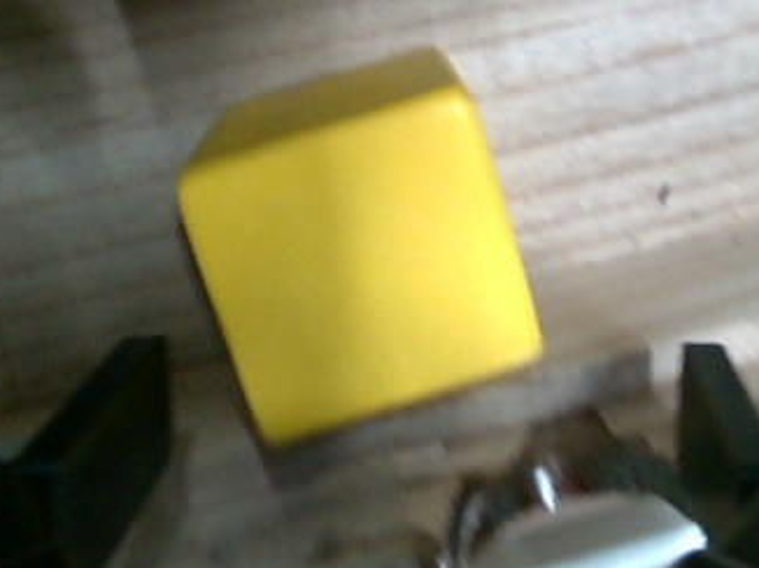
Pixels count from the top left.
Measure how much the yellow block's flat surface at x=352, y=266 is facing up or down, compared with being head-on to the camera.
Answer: 18° down
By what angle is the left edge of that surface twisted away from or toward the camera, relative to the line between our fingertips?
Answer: 5° toward the camera
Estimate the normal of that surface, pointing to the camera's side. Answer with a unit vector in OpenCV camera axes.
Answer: [-0.02, 0.33, -0.94]
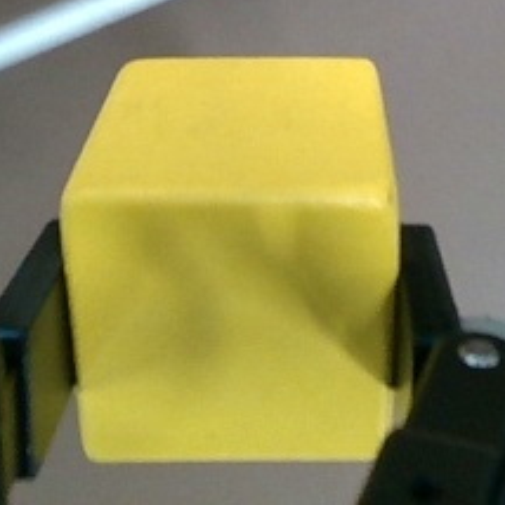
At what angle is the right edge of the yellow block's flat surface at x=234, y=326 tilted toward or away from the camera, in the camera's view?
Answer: 5° toward the camera
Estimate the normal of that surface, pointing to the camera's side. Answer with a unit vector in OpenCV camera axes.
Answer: [-0.06, 0.52, -0.85]
